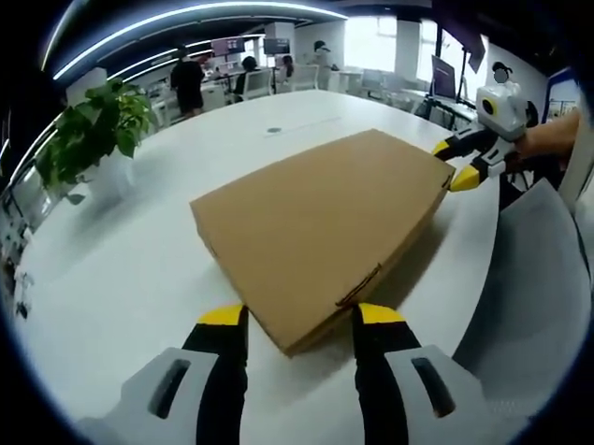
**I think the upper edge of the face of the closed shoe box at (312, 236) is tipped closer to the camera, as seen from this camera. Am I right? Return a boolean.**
False

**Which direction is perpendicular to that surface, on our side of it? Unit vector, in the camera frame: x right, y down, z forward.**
(-0.03, -0.68, -0.74)

